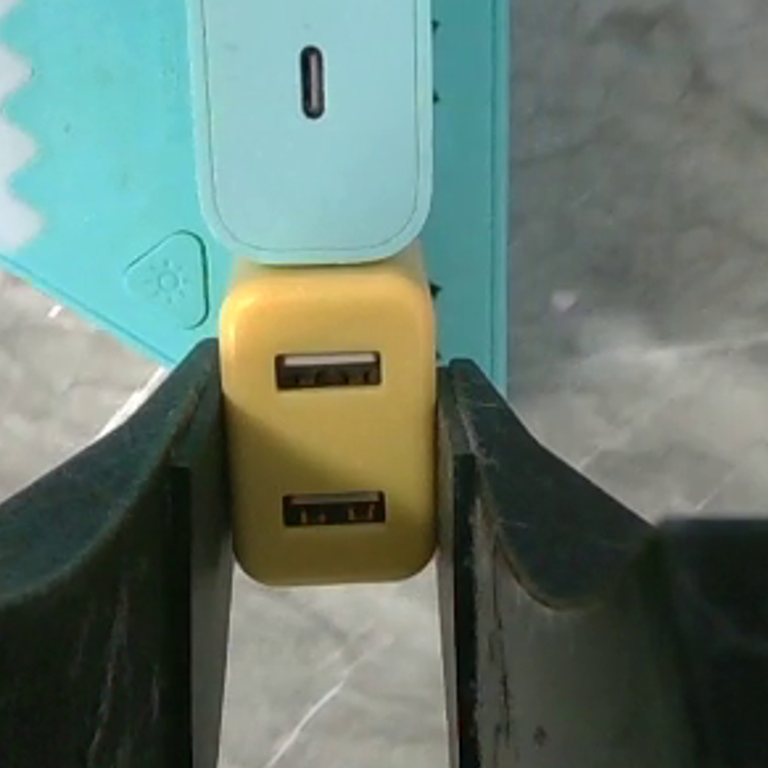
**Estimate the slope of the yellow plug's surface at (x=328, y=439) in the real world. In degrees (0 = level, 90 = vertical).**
14°

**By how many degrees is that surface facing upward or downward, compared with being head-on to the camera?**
25° down

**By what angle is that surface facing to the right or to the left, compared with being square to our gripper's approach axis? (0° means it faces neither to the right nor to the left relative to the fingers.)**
1° right

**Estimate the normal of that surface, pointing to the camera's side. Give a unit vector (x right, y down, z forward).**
(0.01, 0.37, -0.93)

